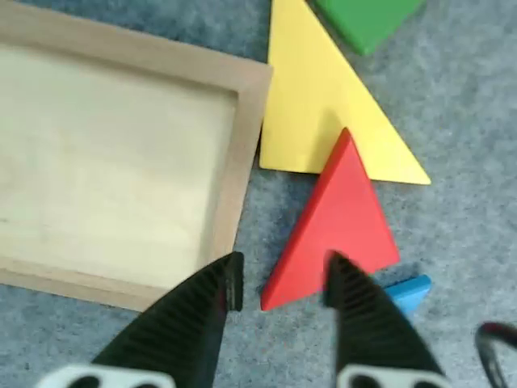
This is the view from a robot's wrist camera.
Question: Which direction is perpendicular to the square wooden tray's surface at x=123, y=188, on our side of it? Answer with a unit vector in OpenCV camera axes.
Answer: x=-0.03, y=0.41, z=-0.91

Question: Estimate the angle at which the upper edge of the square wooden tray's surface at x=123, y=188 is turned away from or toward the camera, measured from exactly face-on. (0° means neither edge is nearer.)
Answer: toward the camera by 25°

